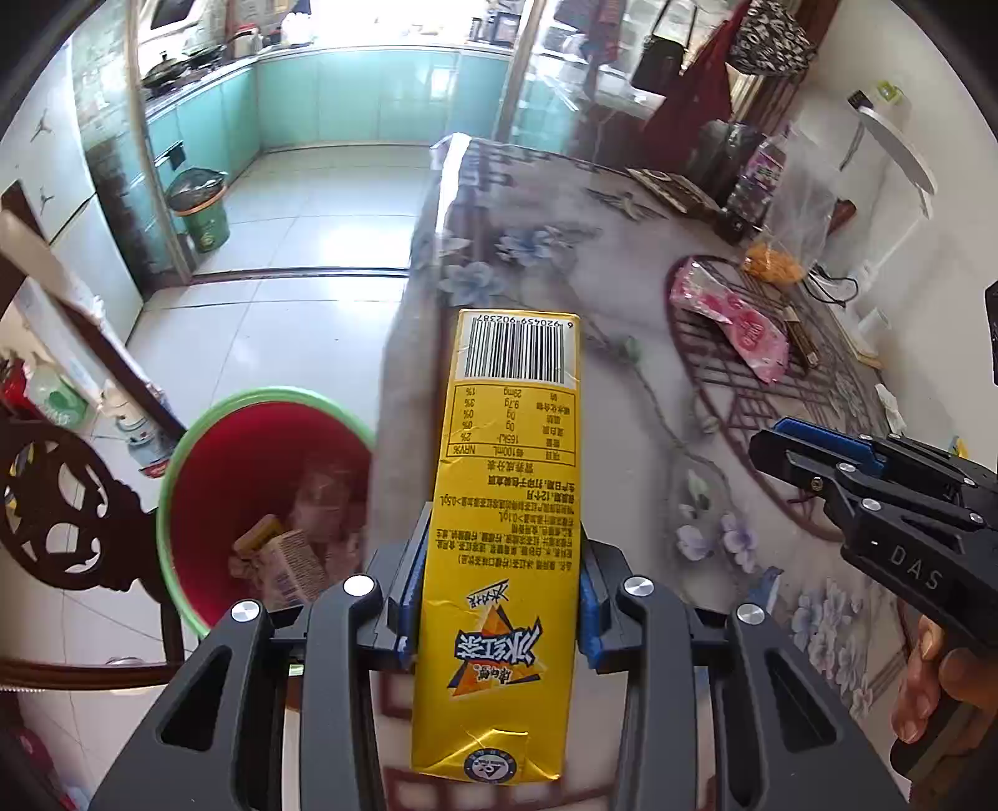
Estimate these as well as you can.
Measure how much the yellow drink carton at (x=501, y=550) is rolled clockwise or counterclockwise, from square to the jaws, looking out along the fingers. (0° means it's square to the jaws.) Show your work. Ends: upper (x=511, y=309); lower (x=489, y=785)
Axis, lower to upper (right, down, forward): x=0.05, y=-0.90, z=0.43
Fingers: x=-0.01, y=-0.23, z=0.97
Result: Clockwise by 3 degrees.
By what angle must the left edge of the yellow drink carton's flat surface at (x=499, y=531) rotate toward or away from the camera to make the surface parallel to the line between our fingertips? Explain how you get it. Normal (right, down, forward): x=0.03, y=-0.43, z=-0.90
Line between the fingertips: x=1.00, y=0.01, z=0.01
Result: Turn it away from the camera by 1 degree.
